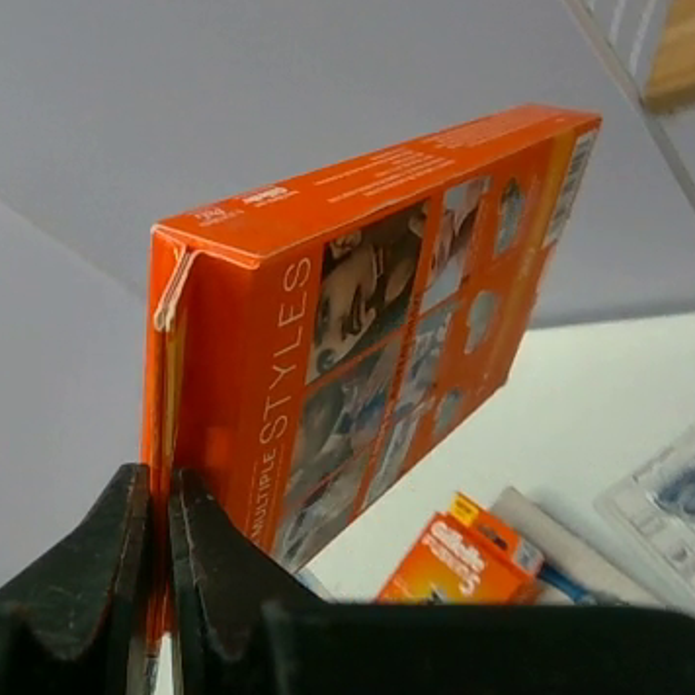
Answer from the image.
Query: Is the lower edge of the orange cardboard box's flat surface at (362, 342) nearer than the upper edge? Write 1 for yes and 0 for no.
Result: 0
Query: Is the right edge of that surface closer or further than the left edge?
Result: Further
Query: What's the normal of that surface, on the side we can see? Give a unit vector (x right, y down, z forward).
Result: x=0.83, y=0.39, z=-0.41
